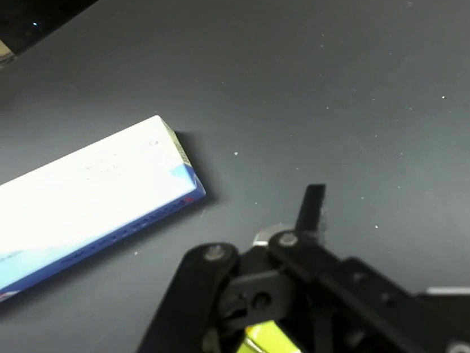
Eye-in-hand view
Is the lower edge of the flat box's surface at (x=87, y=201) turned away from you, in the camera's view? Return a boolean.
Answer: false
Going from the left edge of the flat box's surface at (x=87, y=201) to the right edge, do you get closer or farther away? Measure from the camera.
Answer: closer
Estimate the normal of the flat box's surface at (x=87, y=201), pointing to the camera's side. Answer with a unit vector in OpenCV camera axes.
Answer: (-0.14, -0.18, -0.97)
